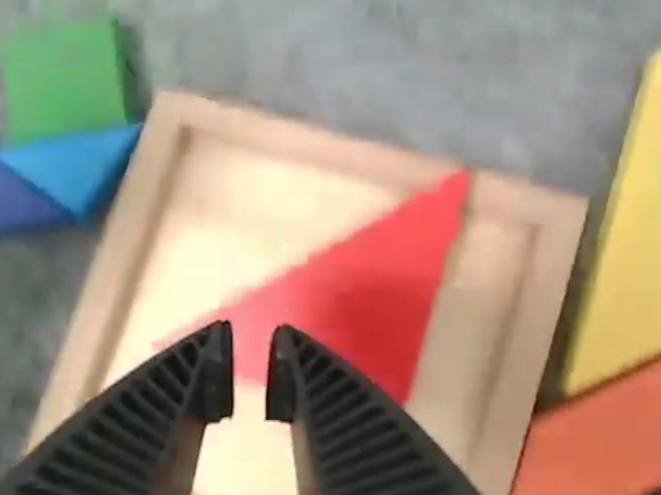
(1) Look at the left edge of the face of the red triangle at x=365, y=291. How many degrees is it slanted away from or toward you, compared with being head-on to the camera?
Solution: 0 degrees.
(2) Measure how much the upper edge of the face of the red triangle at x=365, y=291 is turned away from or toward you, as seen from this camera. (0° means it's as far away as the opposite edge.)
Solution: 1 degree away.
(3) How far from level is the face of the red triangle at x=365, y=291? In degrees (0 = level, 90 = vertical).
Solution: 4 degrees.
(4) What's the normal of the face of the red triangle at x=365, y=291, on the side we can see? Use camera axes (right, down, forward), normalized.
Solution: x=-0.06, y=-0.08, z=-0.99
